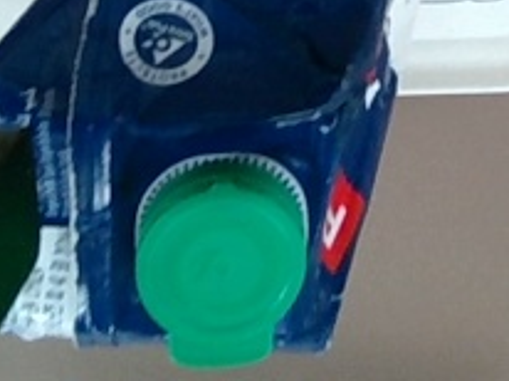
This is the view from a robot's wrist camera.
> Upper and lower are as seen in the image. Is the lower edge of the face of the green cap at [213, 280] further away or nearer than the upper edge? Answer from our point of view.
Further away.
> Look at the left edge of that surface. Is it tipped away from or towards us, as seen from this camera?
Away from us.
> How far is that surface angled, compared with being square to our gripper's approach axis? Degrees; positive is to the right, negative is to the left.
-8
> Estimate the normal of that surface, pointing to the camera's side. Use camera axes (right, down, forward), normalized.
(-0.25, 0.39, -0.89)
